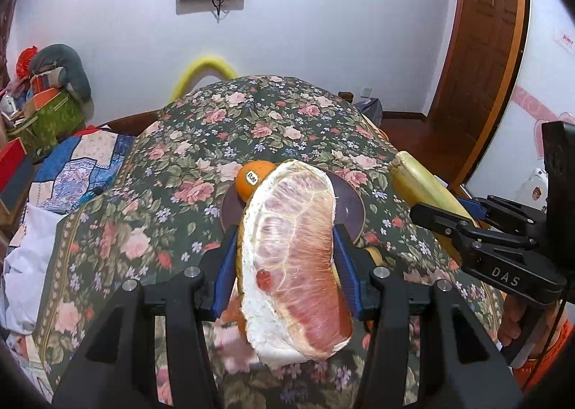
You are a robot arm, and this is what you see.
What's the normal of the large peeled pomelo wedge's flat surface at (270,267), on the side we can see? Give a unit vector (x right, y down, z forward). x=0.33, y=-0.46, z=-0.82
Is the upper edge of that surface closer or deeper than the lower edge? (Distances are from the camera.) deeper
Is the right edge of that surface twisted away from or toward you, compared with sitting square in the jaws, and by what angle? away by 19 deg
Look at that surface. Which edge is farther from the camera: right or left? right
